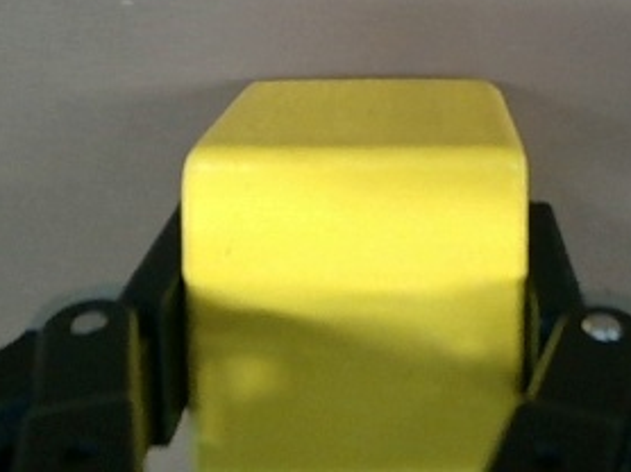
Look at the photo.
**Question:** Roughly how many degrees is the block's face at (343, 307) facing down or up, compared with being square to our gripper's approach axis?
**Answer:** 5° up.

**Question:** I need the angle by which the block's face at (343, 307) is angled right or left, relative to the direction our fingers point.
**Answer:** 1° right.

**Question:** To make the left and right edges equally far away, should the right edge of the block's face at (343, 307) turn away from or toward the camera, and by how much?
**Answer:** Turn it 4° away from the camera.

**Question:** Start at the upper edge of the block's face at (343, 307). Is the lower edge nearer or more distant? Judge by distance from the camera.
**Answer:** More distant.

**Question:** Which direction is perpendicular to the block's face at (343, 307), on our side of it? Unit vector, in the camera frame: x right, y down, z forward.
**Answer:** [-0.10, 0.35, -0.93]

